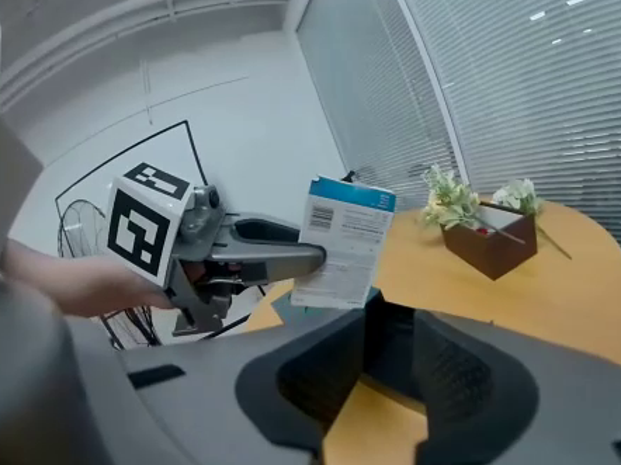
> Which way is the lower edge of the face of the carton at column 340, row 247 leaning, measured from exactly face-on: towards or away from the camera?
Away
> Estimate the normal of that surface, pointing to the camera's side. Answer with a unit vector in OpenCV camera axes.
[-0.16, 0.34, -0.93]
